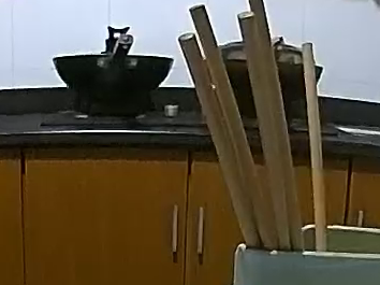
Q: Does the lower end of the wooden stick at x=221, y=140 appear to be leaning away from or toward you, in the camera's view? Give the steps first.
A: Ends: lower x=254, y=247; upper x=185, y=34
Axis, upper to lower (right, down, forward): [0.29, 0.86, 0.41]
Result: Away from me
